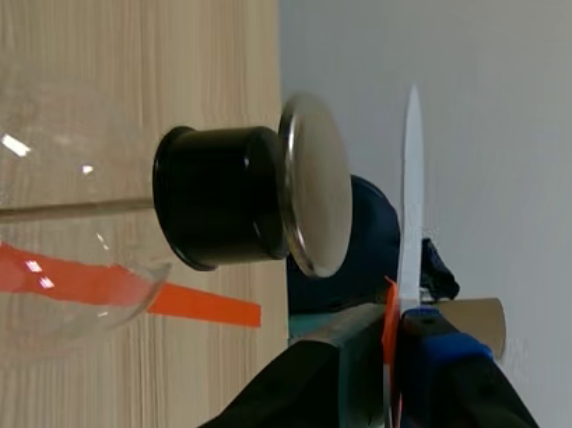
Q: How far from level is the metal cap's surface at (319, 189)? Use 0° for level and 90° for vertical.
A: 3 degrees.
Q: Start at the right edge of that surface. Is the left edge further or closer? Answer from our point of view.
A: Closer.
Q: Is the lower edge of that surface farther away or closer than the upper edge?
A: Closer.
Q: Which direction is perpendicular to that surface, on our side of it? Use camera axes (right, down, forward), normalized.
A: [0.92, -0.08, -0.40]
